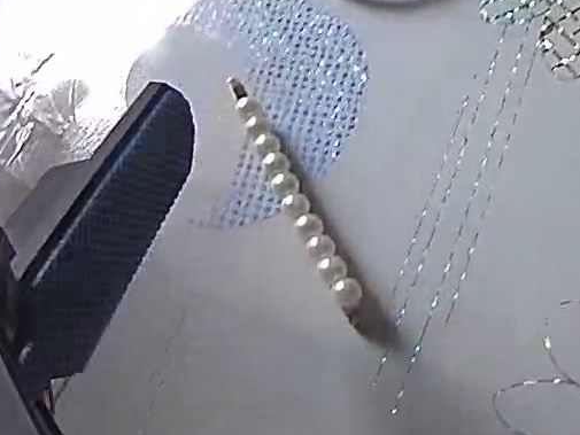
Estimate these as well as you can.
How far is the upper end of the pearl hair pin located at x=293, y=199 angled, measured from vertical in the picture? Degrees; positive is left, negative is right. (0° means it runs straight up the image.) 28
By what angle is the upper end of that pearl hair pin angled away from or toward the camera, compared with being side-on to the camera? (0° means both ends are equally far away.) 32 degrees away
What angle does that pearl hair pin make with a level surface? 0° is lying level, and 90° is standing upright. 4 degrees
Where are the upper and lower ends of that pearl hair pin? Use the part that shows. x=233, y=76 and x=360, y=319
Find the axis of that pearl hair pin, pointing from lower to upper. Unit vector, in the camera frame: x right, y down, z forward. (-0.38, -0.78, 0.50)
